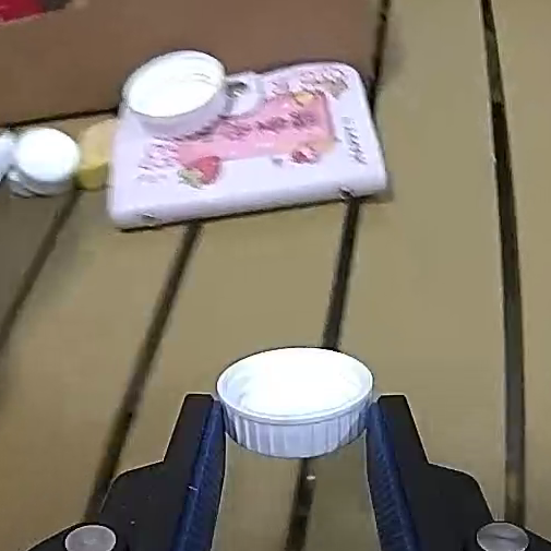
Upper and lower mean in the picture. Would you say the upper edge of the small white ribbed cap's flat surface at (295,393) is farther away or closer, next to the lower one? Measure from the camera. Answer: farther away
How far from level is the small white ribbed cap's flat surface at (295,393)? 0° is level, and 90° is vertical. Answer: 26°
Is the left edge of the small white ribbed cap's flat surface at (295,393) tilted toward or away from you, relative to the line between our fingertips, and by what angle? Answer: 2° away from me
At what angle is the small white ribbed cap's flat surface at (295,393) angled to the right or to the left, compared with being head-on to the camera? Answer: 3° to the left
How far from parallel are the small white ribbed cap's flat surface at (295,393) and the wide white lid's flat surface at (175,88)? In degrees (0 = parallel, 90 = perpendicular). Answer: 31°
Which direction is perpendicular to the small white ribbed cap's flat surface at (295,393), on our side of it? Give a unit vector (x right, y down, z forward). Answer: x=-0.04, y=-0.91, z=-0.41
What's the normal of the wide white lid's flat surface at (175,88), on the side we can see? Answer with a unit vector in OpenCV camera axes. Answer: x=-0.17, y=-0.58, z=-0.80
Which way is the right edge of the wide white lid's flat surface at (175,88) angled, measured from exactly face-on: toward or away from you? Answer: toward me
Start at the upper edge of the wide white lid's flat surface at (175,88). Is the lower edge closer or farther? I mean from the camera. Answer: closer
